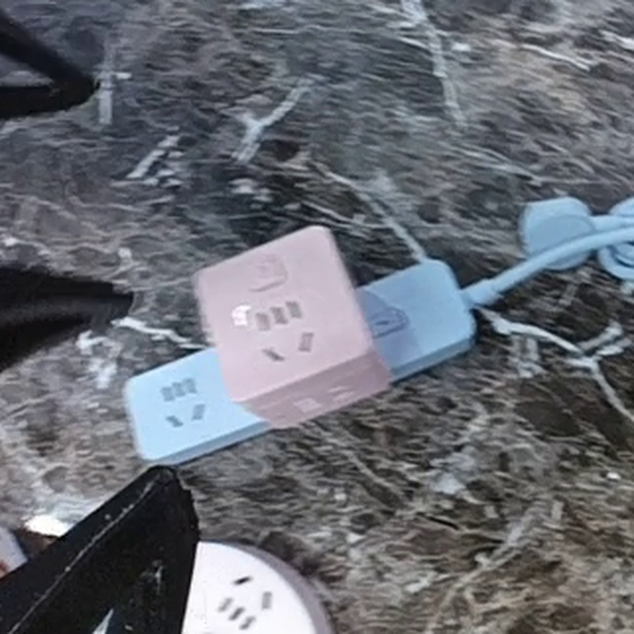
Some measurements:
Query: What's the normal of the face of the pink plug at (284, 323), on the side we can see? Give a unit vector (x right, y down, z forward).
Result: x=-0.23, y=-0.32, z=-0.92
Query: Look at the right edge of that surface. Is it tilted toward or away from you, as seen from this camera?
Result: toward me
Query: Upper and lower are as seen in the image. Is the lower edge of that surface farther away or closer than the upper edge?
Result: closer
